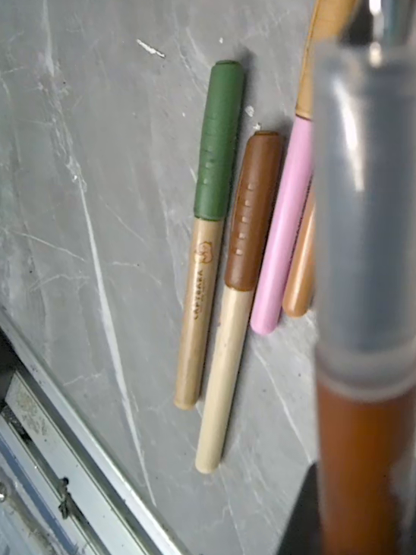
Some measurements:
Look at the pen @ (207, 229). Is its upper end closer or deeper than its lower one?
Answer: closer
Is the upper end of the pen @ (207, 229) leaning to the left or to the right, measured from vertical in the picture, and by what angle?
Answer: right by 7°
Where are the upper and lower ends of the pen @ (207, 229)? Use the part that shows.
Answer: (228, 59) and (185, 408)
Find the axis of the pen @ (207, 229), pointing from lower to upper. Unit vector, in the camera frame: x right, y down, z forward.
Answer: x=0.10, y=-0.93, z=-0.36
